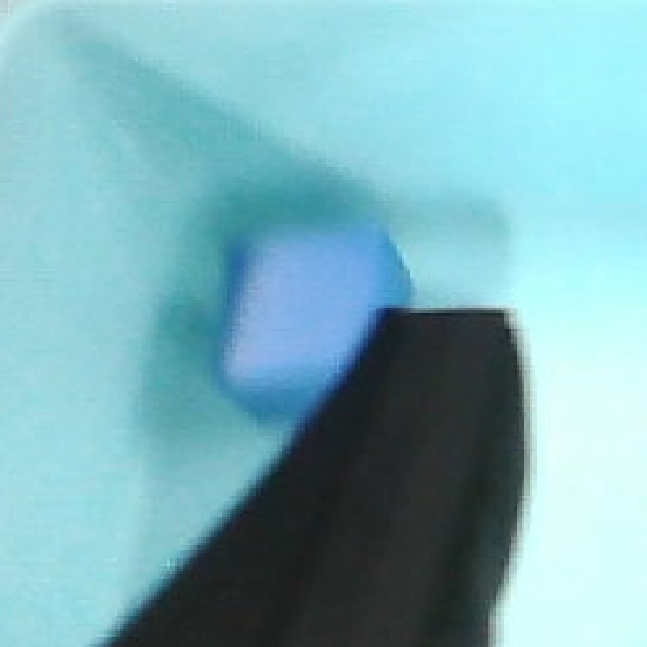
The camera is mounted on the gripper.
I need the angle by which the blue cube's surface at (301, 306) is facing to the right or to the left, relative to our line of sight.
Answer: 16° to the left
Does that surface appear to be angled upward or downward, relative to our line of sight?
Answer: upward
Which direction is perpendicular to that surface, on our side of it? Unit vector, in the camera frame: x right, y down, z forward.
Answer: x=-0.24, y=-0.36, z=-0.90
